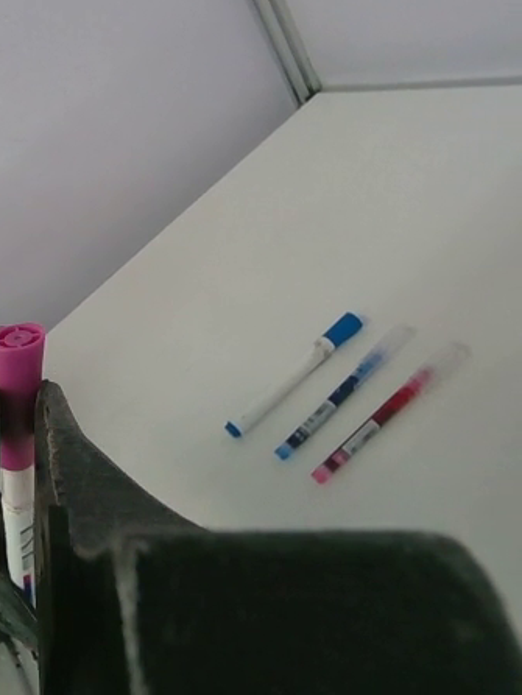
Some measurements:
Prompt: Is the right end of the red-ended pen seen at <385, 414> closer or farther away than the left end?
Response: Farther away.

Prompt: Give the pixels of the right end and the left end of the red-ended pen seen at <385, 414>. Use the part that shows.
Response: <462, 343> and <314, 479>

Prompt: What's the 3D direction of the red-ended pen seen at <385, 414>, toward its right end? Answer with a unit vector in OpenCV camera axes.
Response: [0.69, -0.64, 0.33]

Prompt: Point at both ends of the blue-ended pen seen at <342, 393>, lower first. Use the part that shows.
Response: <279, 457> and <408, 325>

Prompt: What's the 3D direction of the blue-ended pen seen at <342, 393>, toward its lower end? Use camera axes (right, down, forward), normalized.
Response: [-0.64, 0.67, -0.37]

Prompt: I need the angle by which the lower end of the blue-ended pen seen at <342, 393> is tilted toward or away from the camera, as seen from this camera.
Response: 24 degrees toward.

